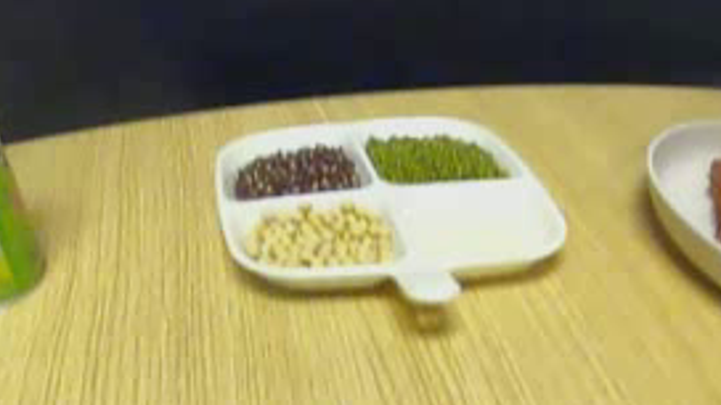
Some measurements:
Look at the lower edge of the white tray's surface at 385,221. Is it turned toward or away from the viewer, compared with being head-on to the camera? toward
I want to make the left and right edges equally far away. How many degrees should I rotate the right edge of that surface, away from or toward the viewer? turn it 8° away from the viewer
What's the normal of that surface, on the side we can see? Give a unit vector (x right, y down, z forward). (-0.09, -0.87, -0.49)
